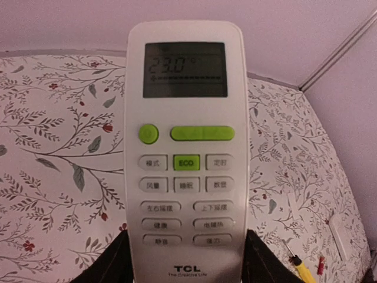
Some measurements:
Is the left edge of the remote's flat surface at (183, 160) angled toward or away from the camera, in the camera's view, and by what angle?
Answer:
toward by 2°
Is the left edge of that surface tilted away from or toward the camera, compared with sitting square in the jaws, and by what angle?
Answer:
toward by 3°
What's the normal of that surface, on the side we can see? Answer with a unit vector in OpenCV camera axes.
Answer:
(0.05, -0.01, -1.00)
